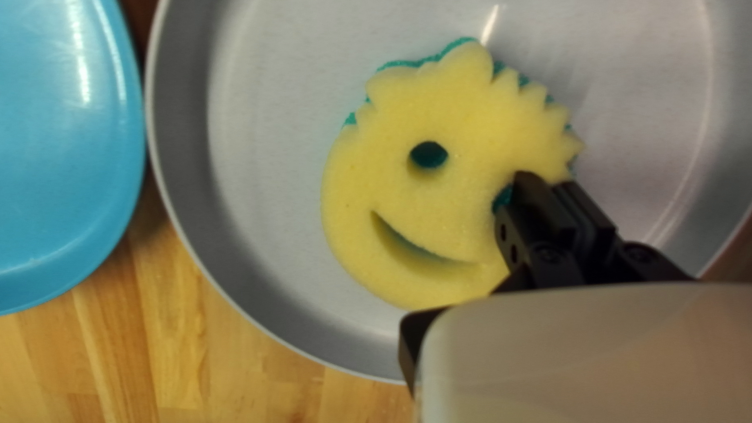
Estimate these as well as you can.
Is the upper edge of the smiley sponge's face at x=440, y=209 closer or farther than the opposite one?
Closer.
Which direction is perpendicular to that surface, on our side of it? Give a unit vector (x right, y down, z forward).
x=-0.08, y=0.35, z=-0.93
